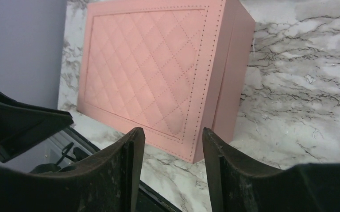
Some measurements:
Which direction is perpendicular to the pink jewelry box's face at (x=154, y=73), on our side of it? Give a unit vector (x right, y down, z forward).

(-0.60, 0.01, -0.80)

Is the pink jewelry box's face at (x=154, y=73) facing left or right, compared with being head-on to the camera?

left

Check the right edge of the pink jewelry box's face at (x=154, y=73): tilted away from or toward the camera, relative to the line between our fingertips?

toward

